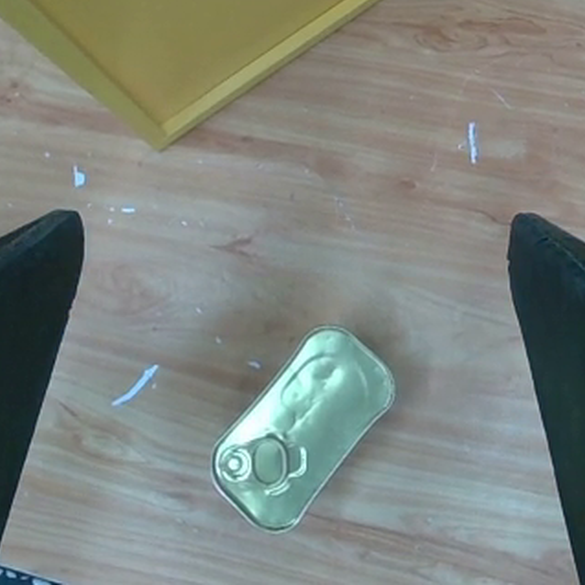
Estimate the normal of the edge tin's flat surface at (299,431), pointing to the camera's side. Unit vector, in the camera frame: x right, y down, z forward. [-0.13, -0.08, -0.99]
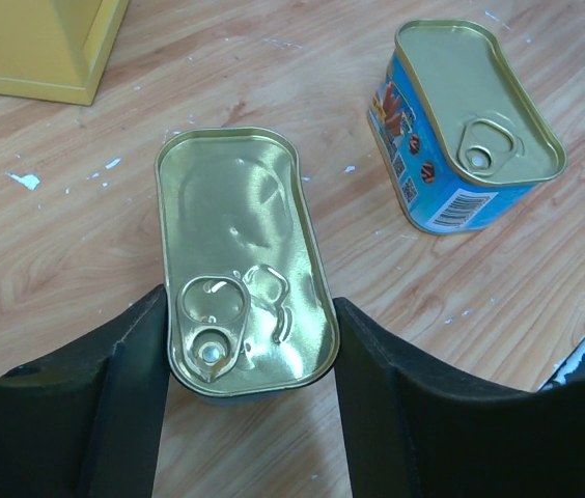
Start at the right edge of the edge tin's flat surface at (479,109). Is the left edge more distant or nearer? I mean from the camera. nearer
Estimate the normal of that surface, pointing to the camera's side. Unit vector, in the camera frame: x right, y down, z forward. [0.18, -0.44, -0.88]
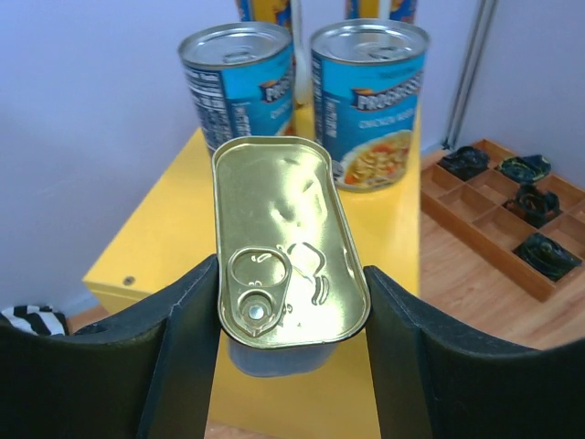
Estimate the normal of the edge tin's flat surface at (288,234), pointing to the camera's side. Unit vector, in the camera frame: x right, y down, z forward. [0.06, -0.62, -0.79]
